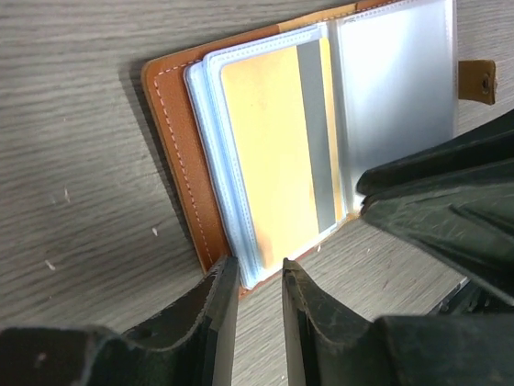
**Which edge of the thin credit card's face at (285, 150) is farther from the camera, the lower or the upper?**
the lower edge

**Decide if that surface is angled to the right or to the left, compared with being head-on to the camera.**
to the right

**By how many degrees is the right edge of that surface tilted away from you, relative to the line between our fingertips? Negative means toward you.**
38

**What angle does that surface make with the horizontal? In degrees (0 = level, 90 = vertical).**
1 deg

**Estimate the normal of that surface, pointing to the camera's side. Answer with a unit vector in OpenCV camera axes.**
(0.60, 0.23, -0.76)

